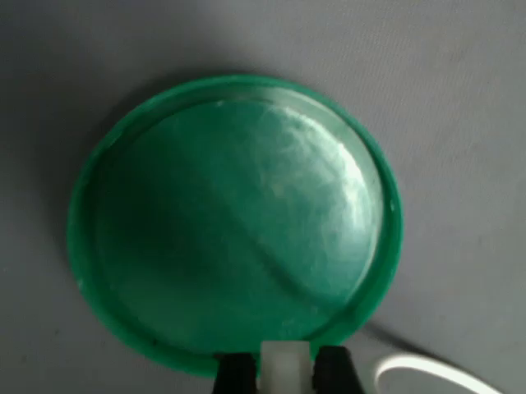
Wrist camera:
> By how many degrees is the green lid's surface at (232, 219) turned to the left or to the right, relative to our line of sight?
0 degrees
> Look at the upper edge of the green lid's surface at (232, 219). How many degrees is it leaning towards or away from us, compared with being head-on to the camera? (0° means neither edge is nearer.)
towards us by 23 degrees
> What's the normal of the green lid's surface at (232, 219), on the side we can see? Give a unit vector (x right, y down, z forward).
[0.06, 0.36, -0.93]
